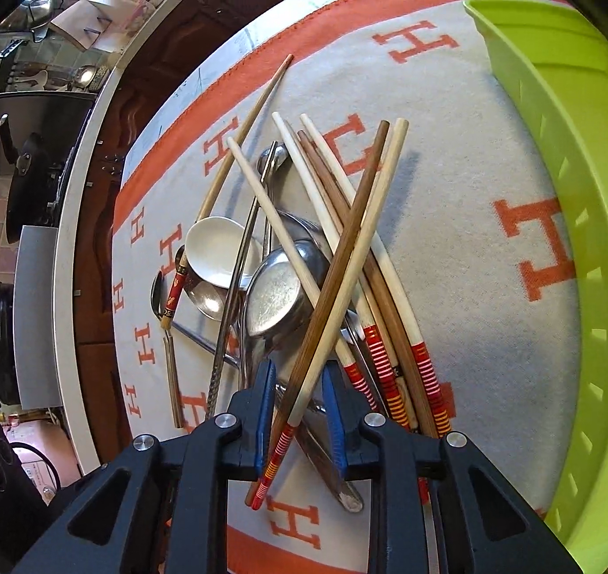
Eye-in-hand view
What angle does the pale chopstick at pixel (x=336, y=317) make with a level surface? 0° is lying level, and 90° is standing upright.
0 degrees
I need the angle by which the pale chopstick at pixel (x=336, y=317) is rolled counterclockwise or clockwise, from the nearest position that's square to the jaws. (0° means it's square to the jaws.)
19 degrees clockwise
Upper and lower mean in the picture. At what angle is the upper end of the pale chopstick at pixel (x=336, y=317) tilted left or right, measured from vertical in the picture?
21 degrees right
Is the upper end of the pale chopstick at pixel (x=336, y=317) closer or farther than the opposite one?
closer
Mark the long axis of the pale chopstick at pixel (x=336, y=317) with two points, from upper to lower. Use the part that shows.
(x=402, y=119) and (x=252, y=508)
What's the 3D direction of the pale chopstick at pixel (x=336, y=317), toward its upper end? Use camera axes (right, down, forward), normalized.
x=0.33, y=-0.93, z=-0.15
